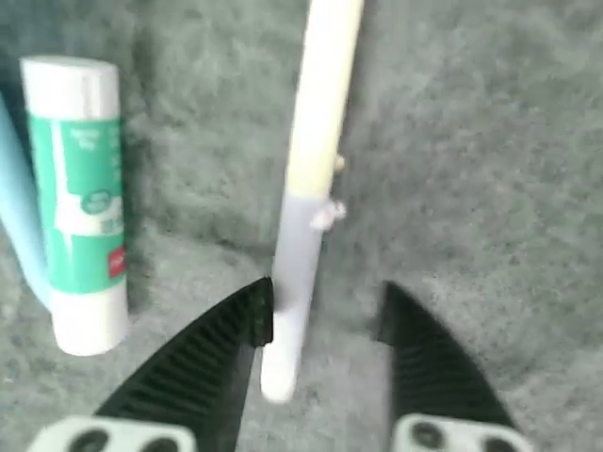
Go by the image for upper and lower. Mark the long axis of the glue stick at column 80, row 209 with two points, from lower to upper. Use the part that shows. column 92, row 355 and column 68, row 57
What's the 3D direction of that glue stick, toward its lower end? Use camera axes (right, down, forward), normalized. x=-0.09, y=0.94, z=0.33
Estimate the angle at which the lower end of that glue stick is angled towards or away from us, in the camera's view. away by 20 deg
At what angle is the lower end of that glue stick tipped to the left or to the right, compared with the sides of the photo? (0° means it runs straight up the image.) right by 5 deg
